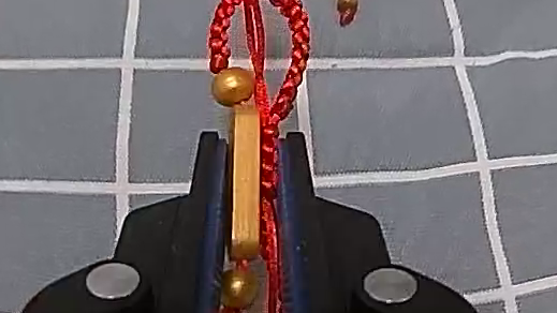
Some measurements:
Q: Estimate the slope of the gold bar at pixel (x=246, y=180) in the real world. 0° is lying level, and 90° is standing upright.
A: 11°.
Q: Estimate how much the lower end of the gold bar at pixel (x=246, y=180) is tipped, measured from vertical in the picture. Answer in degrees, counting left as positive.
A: 2
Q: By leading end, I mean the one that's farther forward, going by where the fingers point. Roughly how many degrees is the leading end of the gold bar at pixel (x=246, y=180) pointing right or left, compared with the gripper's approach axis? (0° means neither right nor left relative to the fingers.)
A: 1° right.
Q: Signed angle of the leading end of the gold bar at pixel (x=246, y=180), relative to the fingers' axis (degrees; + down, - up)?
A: -26
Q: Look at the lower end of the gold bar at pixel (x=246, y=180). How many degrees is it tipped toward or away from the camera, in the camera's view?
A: 34° toward.
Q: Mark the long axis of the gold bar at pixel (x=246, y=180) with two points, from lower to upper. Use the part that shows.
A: (x=244, y=260) and (x=248, y=100)
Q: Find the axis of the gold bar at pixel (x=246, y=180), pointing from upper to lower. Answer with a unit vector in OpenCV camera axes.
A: x=0.01, y=0.82, z=-0.58
